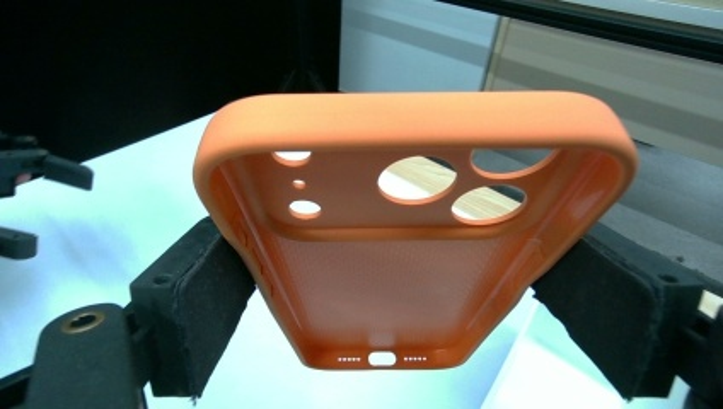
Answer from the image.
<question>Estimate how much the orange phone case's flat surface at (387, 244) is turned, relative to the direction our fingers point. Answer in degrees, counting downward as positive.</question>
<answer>33</answer>
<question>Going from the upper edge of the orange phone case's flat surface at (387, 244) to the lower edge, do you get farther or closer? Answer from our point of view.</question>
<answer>farther</answer>
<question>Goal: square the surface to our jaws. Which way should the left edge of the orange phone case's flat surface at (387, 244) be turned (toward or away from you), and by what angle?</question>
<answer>turn it toward me by 1°</answer>
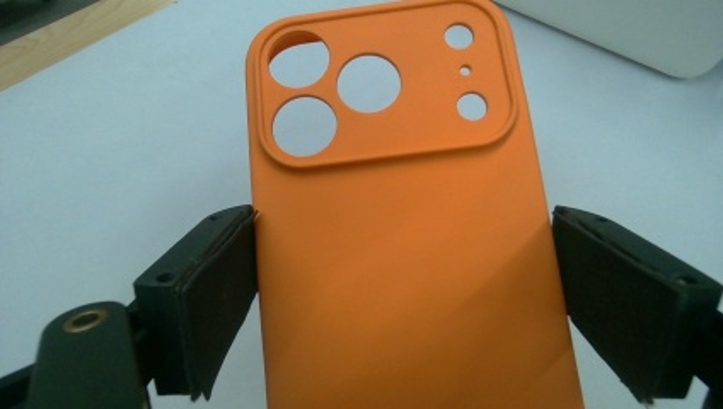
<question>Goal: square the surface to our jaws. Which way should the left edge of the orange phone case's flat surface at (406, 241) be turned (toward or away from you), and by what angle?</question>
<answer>turn it toward me by 3°</answer>
